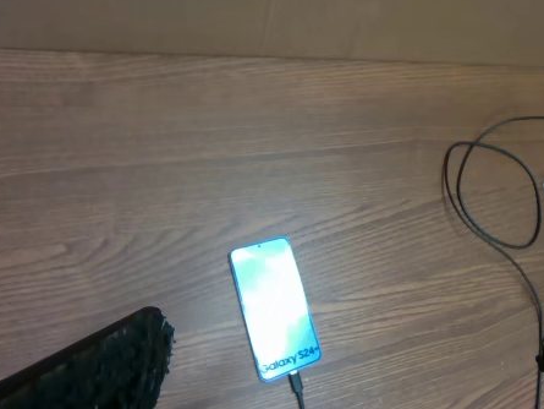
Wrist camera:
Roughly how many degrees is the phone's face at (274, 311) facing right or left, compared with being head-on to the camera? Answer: Right by 8 deg
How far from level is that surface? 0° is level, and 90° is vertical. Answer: 1 deg
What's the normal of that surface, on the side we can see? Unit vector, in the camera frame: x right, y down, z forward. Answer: [0.14, -0.32, -0.94]
